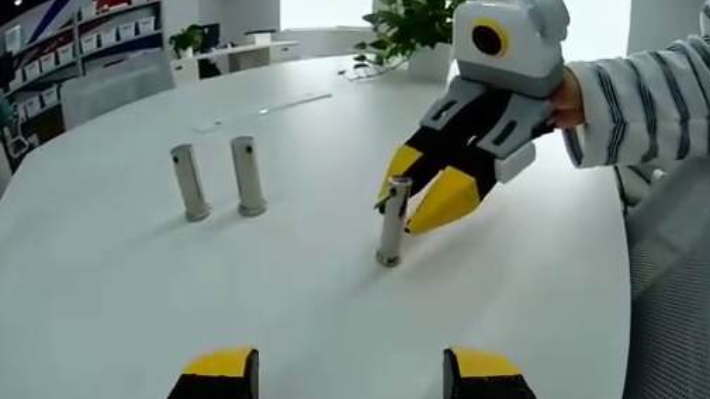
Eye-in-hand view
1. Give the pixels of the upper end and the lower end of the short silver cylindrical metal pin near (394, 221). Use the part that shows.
(400, 176) and (387, 266)
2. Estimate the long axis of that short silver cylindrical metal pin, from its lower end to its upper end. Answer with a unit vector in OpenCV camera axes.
x=0.04, y=-0.84, z=-0.54
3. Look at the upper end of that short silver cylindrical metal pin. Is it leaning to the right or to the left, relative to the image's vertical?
Right
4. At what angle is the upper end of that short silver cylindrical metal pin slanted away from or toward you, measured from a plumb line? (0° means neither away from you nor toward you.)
0°
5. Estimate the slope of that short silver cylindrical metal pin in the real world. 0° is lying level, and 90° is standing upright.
90°
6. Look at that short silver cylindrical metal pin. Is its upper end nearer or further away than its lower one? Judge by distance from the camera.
Nearer
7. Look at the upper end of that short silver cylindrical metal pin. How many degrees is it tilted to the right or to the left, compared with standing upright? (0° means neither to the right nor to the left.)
0°
